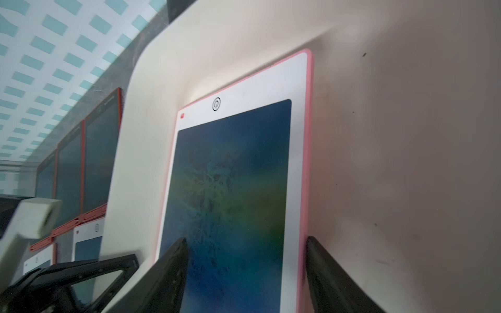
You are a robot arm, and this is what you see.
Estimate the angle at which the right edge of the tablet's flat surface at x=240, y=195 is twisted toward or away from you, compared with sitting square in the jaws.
38° toward me

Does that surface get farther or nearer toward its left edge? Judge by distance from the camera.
farther

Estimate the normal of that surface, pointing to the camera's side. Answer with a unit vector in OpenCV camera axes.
x=-0.60, y=-0.18, z=-0.78

